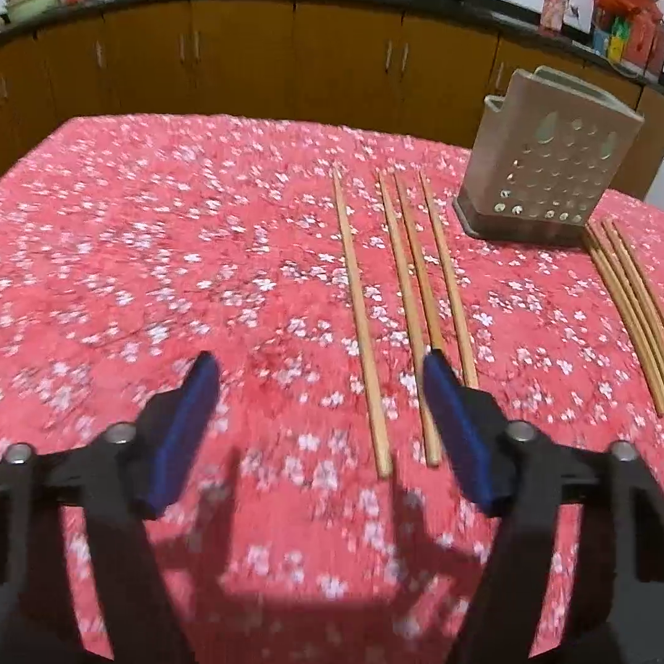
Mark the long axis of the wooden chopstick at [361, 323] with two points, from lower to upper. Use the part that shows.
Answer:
[386, 478] and [333, 168]
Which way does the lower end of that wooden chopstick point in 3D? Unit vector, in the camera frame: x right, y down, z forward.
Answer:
x=0.08, y=0.80, z=-0.59
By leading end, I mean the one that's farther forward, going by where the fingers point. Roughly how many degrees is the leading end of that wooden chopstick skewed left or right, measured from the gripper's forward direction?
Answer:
Left by 4°.
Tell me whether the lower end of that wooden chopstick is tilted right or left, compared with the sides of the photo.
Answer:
Right.
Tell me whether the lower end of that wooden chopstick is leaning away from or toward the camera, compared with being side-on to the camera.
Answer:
Toward the camera.
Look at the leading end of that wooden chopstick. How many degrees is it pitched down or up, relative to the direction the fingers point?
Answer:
Up by 28°.
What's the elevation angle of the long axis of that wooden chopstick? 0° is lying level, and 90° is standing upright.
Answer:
1°.
